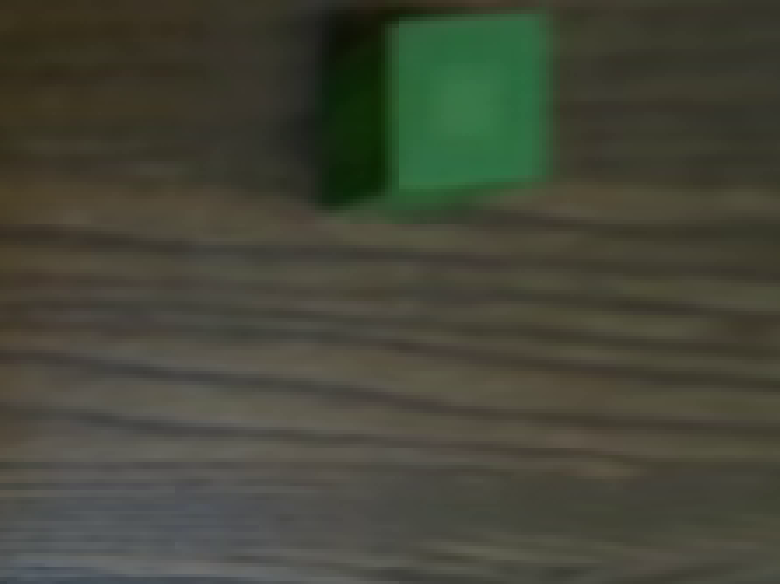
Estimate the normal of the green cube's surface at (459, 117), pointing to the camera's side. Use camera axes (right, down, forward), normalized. (0.48, -0.11, -0.87)
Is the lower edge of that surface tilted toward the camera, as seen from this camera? Yes.
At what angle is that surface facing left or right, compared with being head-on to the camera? Right by 31°.
